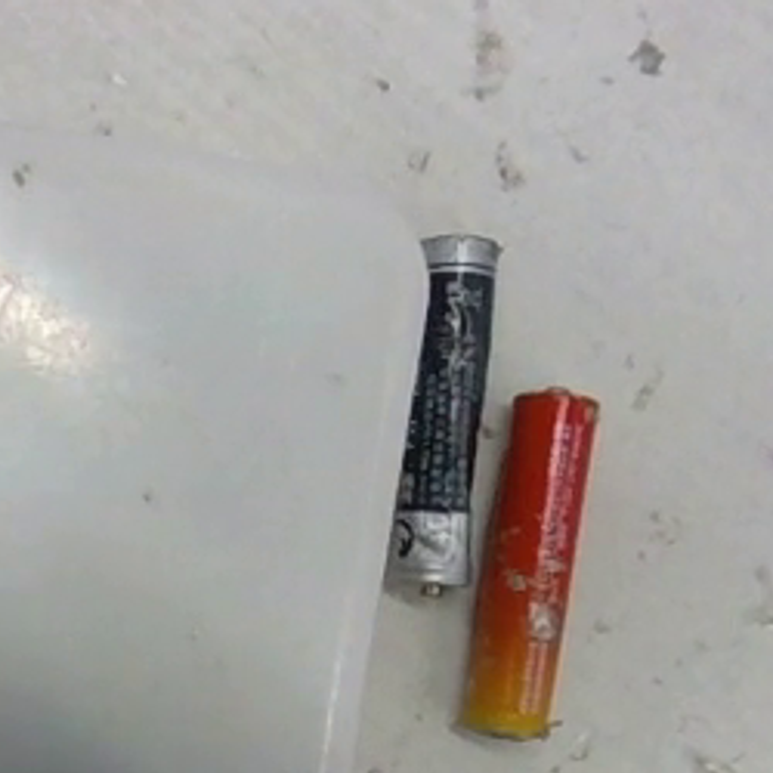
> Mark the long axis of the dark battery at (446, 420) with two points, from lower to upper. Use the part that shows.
(423, 594) and (470, 236)
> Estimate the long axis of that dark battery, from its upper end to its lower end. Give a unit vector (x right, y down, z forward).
x=-0.10, y=0.98, z=-0.15
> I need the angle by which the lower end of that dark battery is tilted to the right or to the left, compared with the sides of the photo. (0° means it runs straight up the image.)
7 degrees left
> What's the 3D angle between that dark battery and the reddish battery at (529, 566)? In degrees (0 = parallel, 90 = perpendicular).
2 degrees
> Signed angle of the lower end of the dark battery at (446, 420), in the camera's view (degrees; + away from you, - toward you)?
-8
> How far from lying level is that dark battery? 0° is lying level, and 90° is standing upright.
1 degree
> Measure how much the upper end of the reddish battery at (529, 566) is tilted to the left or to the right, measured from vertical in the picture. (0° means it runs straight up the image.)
8 degrees right
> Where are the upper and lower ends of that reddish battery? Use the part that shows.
(553, 390) and (506, 736)
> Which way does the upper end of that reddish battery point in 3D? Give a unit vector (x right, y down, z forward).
x=0.10, y=-0.98, z=0.19
